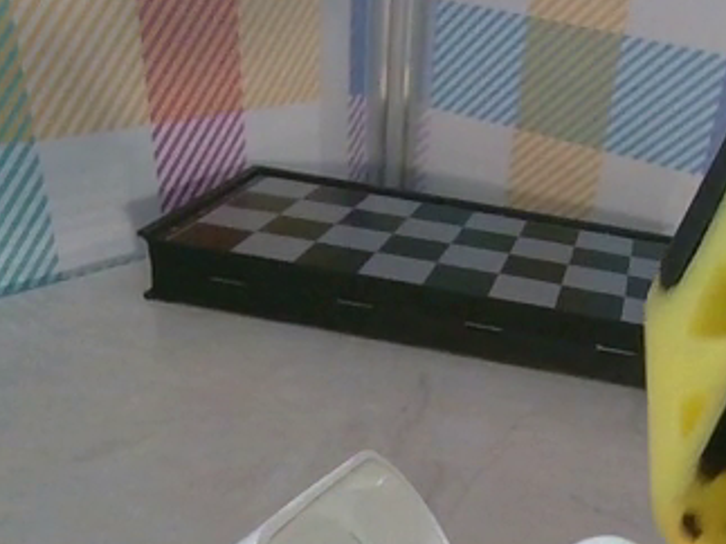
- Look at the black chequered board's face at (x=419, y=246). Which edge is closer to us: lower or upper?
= lower
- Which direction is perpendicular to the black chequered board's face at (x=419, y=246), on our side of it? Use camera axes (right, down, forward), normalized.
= x=0.05, y=-0.93, z=-0.35
